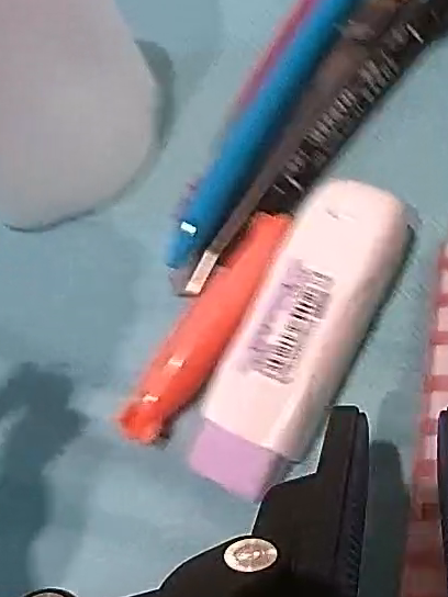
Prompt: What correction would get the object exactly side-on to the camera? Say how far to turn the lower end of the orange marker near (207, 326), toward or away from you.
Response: Turn it away from me by 5 degrees

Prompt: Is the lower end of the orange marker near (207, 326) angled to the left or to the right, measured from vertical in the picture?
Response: Left

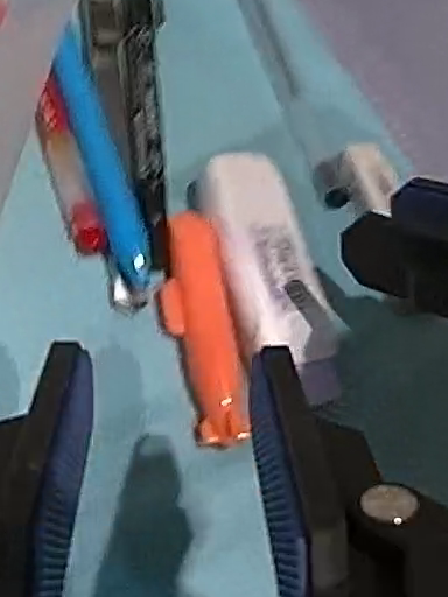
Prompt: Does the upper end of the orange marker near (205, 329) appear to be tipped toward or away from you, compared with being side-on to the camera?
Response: Away

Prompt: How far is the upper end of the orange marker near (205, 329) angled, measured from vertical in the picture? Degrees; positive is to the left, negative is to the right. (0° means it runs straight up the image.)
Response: 12

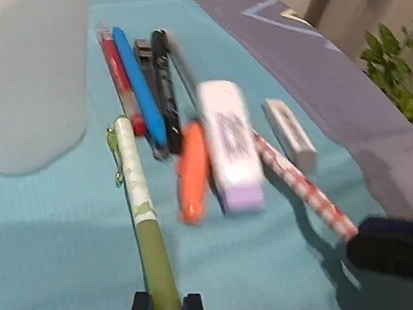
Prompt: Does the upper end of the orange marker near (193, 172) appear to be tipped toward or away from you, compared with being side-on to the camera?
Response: Away

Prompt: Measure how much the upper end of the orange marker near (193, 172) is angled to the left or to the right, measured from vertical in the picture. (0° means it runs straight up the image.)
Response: Right by 2 degrees

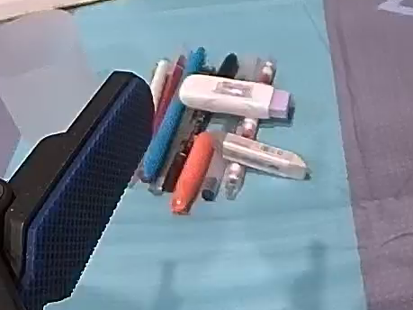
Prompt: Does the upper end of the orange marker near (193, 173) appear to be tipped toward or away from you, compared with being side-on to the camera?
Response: Away

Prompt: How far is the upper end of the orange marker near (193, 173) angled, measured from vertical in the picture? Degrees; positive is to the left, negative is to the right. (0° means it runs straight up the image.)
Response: -21

